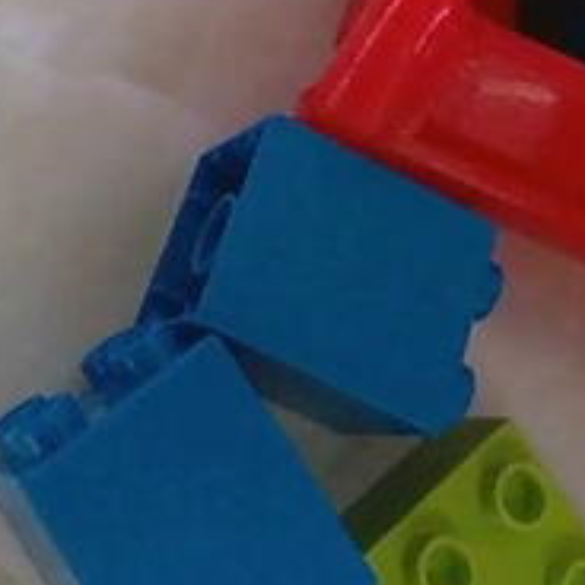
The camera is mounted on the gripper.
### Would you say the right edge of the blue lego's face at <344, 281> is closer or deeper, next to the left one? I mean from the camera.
deeper

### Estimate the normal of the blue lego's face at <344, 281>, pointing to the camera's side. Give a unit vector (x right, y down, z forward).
(0.39, -0.10, -0.91)

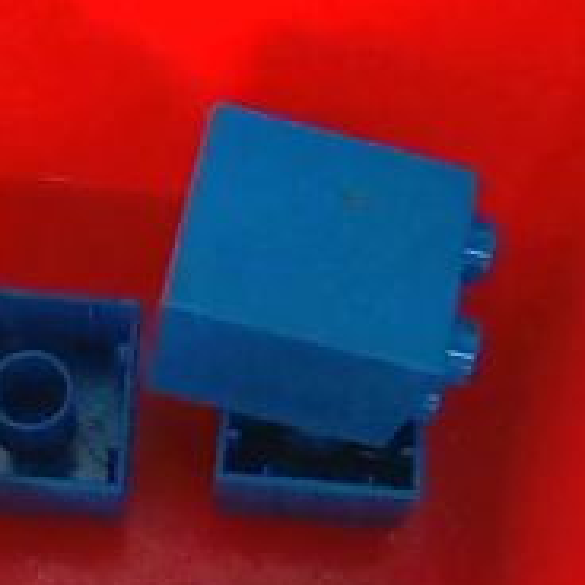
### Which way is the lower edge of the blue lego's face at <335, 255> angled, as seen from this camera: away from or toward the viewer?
toward

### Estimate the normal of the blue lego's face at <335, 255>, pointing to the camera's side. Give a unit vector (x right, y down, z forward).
(0.15, -0.42, -0.89)

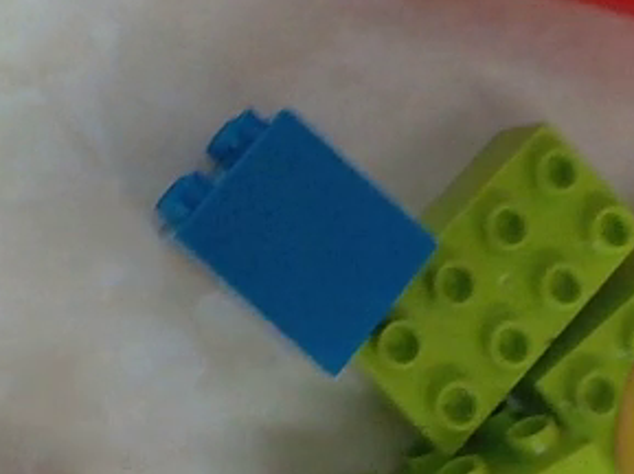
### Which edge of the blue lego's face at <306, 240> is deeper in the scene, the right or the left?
right

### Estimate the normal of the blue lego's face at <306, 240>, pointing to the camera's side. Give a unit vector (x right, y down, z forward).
(0.22, 0.05, -0.97)

